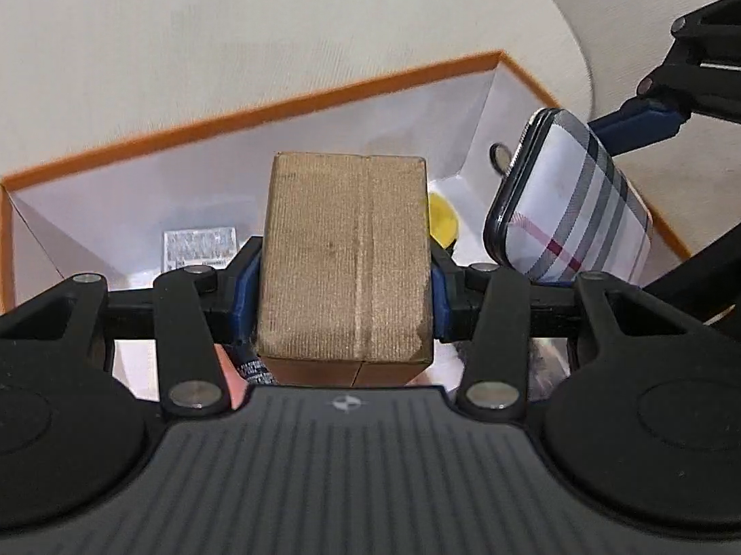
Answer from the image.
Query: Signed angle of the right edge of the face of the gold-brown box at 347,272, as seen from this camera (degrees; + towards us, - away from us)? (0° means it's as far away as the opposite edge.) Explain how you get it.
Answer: Normal (right, down, forward): x=0.08, y=-0.27, z=-0.96
Result: -2
